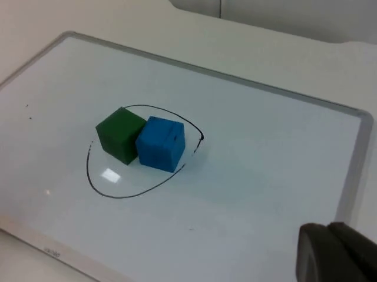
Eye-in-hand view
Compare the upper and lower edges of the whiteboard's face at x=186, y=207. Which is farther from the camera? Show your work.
Normal (right, down, forward): (-0.04, -0.67, -0.74)
Result: The upper edge.
